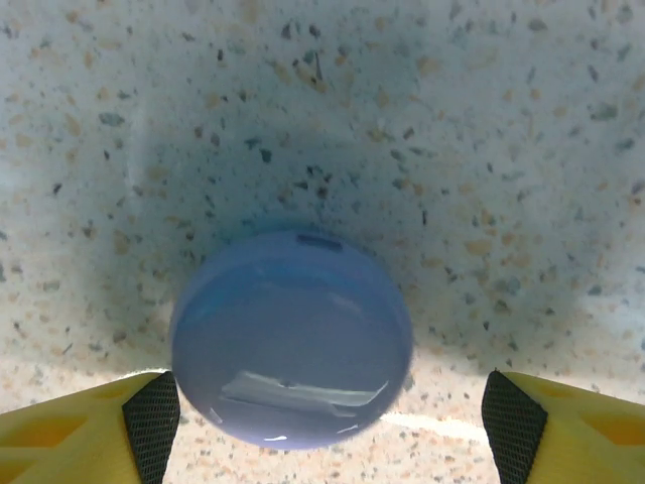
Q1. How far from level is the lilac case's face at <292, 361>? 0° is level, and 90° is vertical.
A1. 4 degrees

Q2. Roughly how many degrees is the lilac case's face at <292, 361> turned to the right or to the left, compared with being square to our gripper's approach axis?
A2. To the left by 1 degree

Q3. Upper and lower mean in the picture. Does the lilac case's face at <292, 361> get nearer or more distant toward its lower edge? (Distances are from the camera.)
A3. More distant

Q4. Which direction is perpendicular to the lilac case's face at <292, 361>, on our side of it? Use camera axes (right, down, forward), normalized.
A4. (-0.02, 0.37, -0.93)

